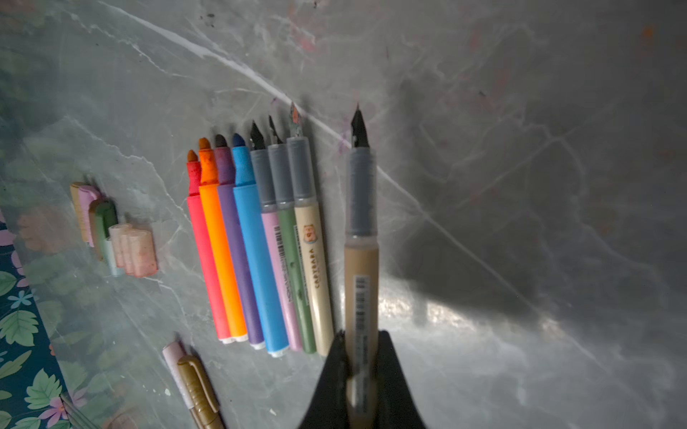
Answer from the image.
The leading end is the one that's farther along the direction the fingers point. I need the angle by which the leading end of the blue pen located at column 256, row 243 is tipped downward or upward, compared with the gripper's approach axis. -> upward by 71 degrees
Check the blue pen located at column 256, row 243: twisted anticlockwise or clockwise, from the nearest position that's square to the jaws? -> anticlockwise
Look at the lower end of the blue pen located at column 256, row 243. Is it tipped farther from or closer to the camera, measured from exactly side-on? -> farther from the camera
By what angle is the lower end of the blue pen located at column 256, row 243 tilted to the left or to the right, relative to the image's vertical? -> to the right by 11 degrees
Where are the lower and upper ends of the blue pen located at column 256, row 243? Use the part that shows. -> column 279, row 356 and column 234, row 134
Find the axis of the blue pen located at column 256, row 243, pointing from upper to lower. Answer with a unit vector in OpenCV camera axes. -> x=0.16, y=0.98, z=0.15
